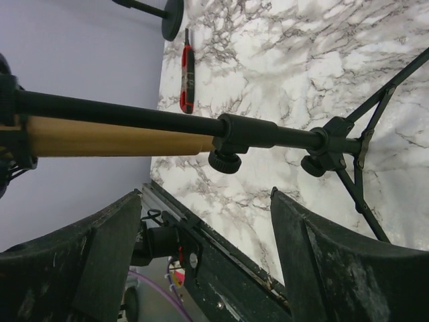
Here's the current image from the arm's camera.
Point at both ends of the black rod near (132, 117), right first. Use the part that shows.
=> (225, 129) and (15, 102)
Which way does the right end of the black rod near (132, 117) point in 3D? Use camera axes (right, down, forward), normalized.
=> x=0.85, y=0.05, z=0.52
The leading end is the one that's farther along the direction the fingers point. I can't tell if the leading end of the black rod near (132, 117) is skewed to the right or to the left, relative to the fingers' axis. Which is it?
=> Right.
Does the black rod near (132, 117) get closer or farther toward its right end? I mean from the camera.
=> Farther.
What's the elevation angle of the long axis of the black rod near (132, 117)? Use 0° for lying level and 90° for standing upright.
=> 89 deg.
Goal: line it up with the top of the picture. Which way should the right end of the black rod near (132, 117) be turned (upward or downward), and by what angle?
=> Turn it 7 deg up.
